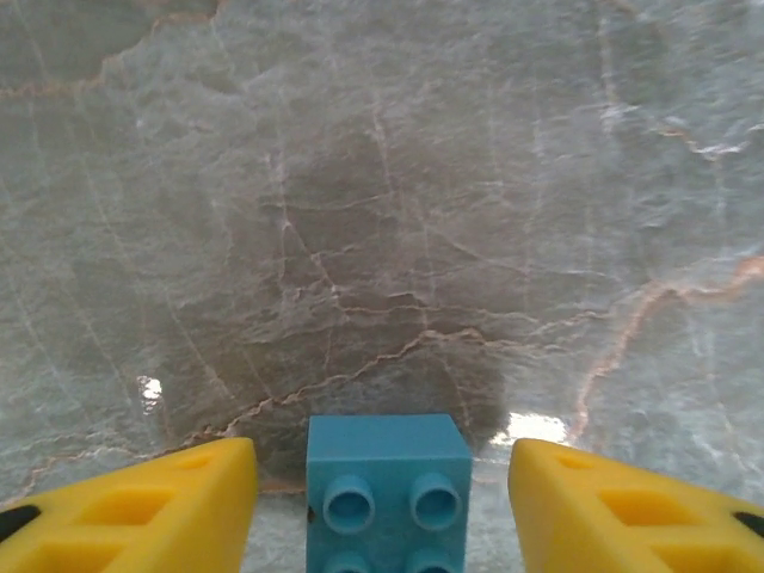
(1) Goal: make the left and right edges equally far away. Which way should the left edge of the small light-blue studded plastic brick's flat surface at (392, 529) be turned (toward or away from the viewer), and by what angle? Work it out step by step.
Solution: Normal (right, down, forward): [0.11, 0.13, -0.99]
Result: Turn it 9° away from the viewer
